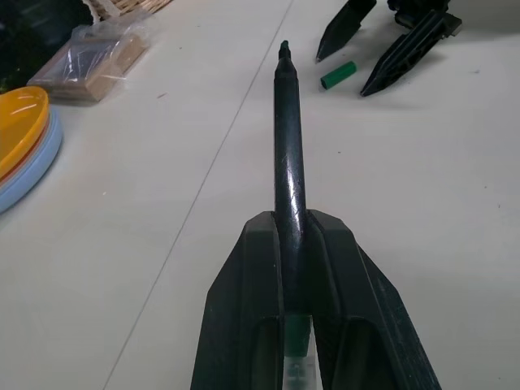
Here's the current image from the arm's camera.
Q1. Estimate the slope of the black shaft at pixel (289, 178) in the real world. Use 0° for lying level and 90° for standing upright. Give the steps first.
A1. Ends: lower (293, 310); upper (283, 41)
Axis, upper to lower (right, down, forward): (-0.01, 0.89, -0.47)
Up: (-0.34, -0.54, -0.77)
Result: 7°.

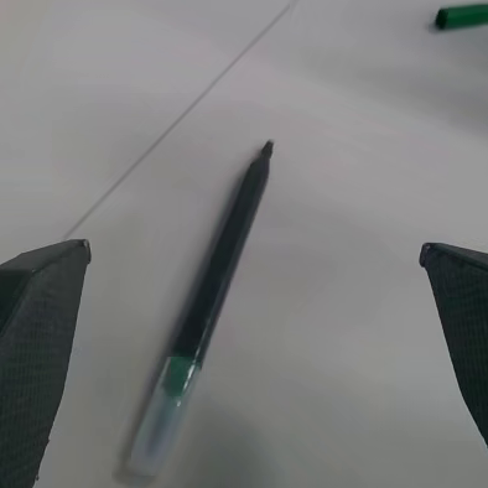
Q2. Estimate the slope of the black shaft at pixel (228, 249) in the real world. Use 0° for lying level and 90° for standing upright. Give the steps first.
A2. Ends: upper (272, 141); lower (183, 359)
Axis, lower to upper (right, down, forward): (0.29, -0.77, 0.57)
Up: (0.03, -0.56, -0.83)
Result: 2°.

